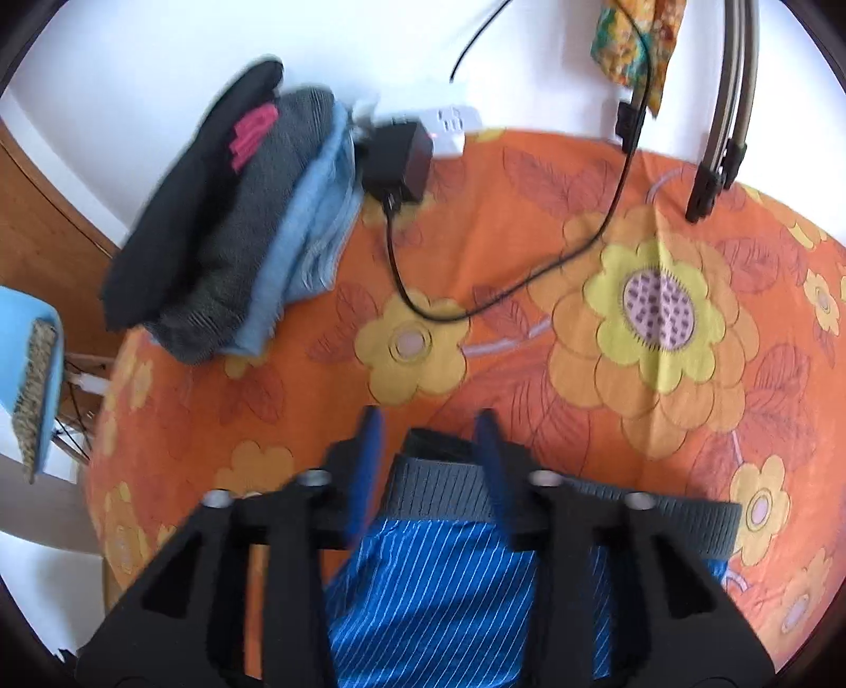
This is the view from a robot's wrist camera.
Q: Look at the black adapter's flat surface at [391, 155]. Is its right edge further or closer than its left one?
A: Closer.
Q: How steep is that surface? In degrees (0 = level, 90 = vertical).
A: 19°.
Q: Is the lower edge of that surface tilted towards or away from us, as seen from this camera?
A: Towards us.
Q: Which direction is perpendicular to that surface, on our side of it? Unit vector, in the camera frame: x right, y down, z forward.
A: (-0.34, -0.07, -0.94)
